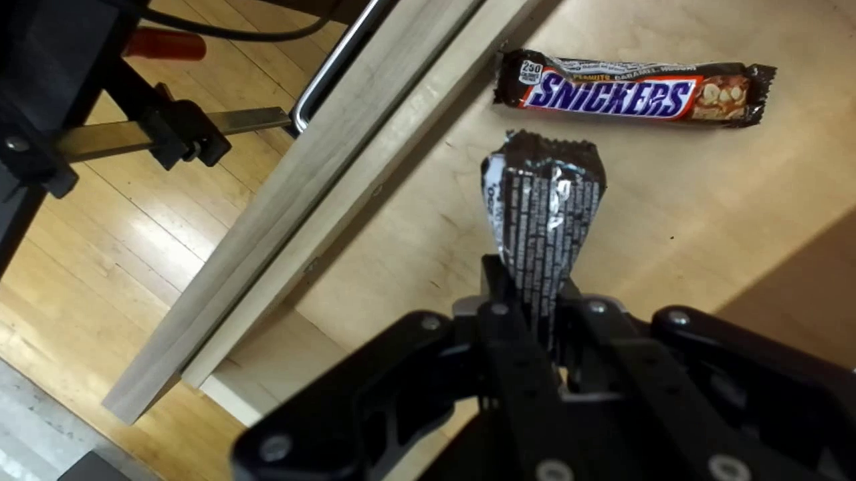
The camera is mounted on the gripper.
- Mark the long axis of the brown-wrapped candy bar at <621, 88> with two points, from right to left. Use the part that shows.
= <767, 99> and <496, 80>
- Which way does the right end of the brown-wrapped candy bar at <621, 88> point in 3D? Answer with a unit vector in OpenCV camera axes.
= [0.99, 0.09, -0.08]
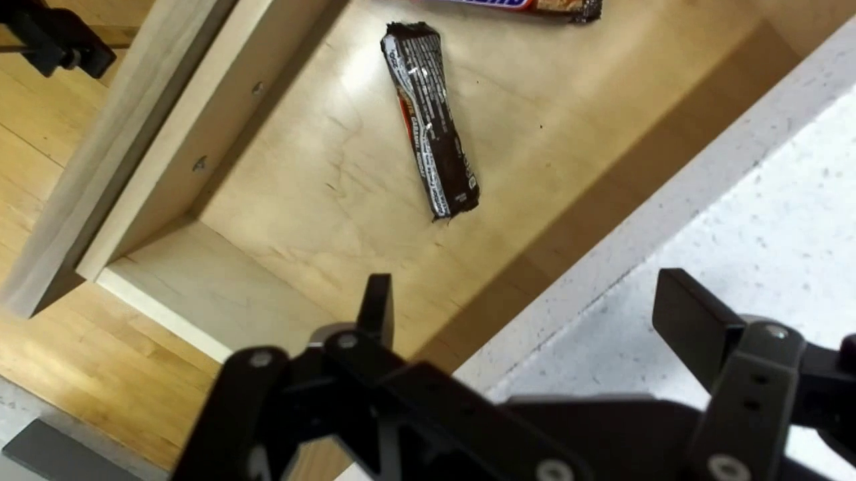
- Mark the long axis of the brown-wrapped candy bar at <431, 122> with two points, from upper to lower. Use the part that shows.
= <404, 19> and <456, 216>
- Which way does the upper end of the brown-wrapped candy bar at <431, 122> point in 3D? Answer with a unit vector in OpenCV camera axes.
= [-0.26, -0.89, -0.38]
